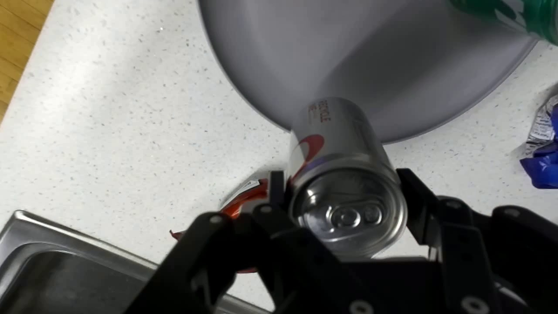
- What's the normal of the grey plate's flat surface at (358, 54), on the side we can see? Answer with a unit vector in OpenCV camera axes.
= (0.02, 0.56, -0.83)
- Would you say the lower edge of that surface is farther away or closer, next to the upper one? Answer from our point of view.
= farther away
